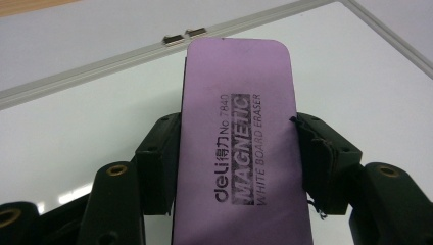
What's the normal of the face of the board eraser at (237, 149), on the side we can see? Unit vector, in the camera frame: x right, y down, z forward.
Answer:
[0.05, -0.36, -0.93]
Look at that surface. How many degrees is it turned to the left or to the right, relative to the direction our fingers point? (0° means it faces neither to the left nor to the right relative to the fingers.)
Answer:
right by 4°
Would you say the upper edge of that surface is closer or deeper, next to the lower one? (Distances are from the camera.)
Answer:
deeper
